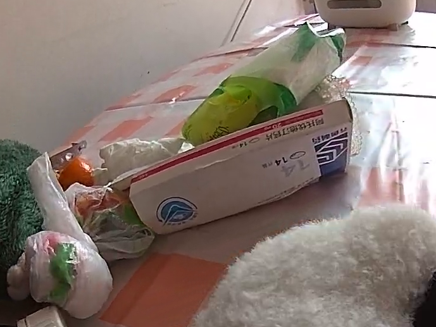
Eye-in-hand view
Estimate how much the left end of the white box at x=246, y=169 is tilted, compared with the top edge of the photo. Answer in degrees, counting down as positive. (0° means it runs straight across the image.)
20
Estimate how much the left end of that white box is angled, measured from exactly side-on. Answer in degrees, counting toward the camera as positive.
-10
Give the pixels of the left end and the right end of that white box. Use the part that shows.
x=136, y=213 and x=358, y=131
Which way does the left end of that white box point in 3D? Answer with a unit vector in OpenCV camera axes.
(-0.91, 0.35, 0.21)
